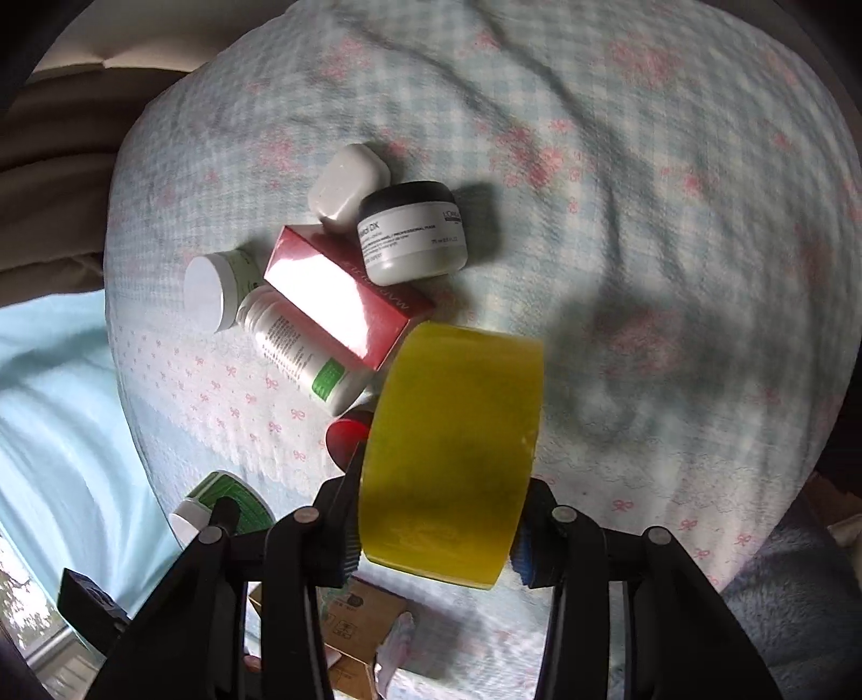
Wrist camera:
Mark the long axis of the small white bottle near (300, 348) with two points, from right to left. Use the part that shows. (357, 398) and (245, 297)
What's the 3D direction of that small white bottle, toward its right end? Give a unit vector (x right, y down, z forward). (0.79, 0.61, -0.11)
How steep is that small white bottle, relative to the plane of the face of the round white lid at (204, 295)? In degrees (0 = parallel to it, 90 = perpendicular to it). 2°
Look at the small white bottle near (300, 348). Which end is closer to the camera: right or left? Right
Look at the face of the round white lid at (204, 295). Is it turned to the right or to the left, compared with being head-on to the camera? Left
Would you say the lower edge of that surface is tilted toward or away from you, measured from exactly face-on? Away
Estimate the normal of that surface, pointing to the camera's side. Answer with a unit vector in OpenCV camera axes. (-0.32, 0.29, -0.90)
